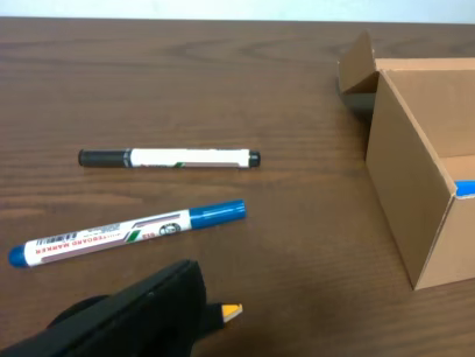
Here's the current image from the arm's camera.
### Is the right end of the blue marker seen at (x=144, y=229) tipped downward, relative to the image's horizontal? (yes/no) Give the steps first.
Ends: right (x=245, y=207); left (x=8, y=258)
Result: No

